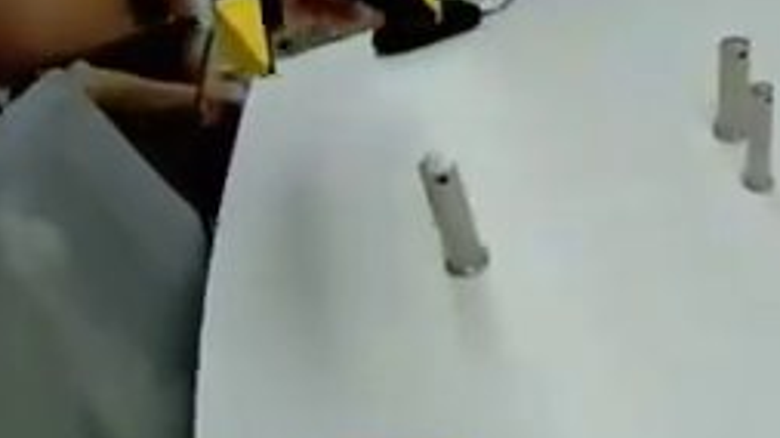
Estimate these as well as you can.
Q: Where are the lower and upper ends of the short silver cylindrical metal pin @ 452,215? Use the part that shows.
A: 472,275 and 433,154
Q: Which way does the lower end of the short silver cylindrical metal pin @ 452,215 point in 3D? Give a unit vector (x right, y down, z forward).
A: x=0.31, y=0.77, z=0.56
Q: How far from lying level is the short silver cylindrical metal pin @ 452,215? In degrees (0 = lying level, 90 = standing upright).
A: 89 degrees
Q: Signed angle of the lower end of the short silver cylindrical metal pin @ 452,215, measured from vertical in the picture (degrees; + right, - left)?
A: 18
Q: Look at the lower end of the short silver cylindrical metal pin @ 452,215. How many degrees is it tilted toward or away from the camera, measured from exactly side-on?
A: 36 degrees away
